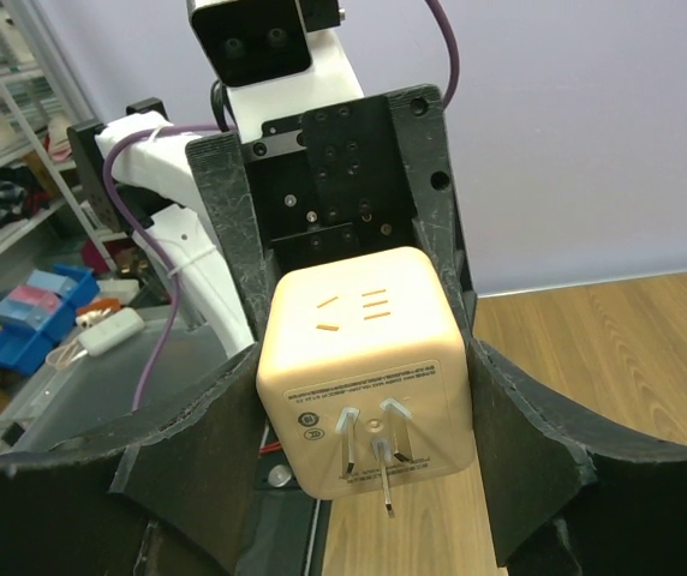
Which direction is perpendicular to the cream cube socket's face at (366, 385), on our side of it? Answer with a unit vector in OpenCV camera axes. x=0.00, y=0.40, z=-0.92
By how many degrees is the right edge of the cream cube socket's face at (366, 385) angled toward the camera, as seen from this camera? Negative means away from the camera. -3
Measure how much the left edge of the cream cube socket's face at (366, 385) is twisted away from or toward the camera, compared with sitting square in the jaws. 5 deg toward
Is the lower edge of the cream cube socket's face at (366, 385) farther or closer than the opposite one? farther
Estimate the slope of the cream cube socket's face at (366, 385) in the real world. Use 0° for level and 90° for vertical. 80 deg
